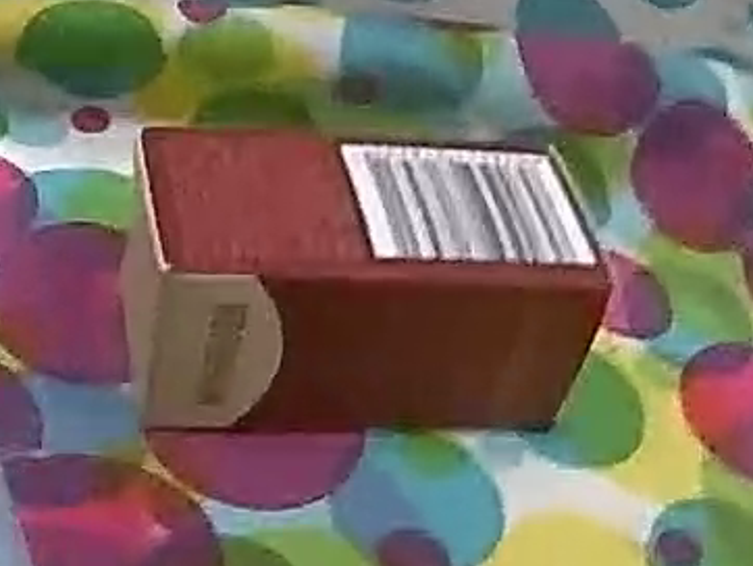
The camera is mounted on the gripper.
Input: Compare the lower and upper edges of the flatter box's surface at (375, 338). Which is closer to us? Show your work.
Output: Normal (right, down, forward): x=0.24, y=0.66, z=-0.71
Result: upper
